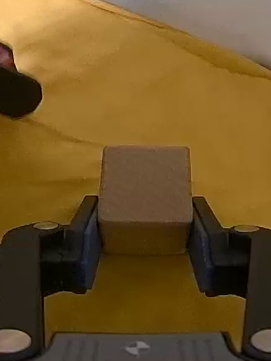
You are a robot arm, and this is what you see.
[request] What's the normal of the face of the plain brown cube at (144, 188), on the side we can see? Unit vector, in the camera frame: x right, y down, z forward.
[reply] (-0.03, -0.55, -0.83)
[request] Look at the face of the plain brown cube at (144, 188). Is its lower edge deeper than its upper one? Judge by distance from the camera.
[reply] Nope.
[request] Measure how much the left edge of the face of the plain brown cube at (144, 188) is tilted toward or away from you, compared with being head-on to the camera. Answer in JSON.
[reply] {"direction": "away", "degrees": 1}
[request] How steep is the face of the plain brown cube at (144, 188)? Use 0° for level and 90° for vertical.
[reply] 5 degrees.
